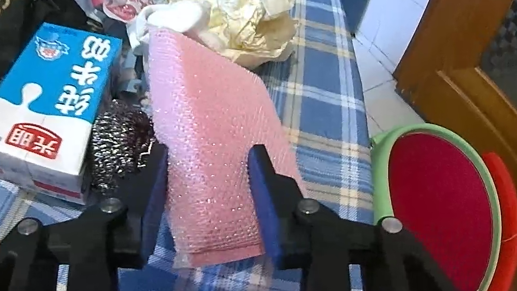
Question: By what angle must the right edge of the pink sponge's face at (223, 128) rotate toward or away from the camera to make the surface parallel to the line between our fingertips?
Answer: Turn it toward the camera by 35°.

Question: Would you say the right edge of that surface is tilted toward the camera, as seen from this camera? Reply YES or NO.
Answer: NO

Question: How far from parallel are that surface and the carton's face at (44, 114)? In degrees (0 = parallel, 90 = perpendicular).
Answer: 17°.

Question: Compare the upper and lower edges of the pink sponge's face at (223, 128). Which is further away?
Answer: The upper edge.

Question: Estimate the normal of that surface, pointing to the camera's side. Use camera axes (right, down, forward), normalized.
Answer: [0.67, -0.47, -0.57]

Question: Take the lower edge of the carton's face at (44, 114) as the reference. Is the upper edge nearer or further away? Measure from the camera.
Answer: Further away.

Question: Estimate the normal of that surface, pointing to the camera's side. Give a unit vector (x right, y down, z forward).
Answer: [0.43, -0.58, -0.70]

